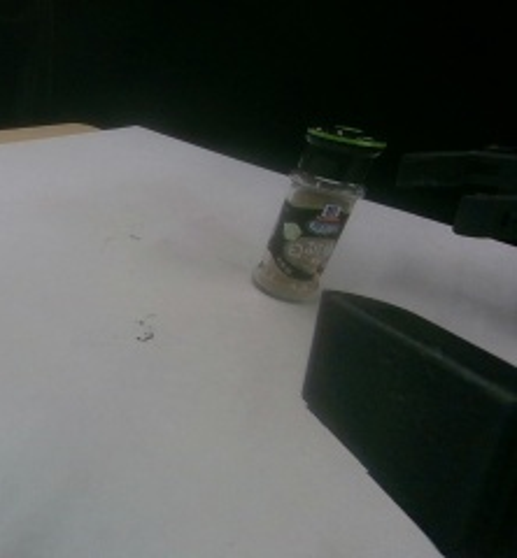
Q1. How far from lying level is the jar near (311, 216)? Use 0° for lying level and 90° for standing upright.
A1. 85 degrees

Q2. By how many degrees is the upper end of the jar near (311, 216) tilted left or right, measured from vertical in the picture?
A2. 23 degrees right

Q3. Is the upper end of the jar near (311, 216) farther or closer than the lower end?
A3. Closer

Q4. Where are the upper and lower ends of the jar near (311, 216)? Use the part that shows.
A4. (348, 127) and (277, 298)

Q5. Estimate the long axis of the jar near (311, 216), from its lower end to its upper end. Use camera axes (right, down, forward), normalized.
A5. x=0.33, y=-0.89, z=-0.31

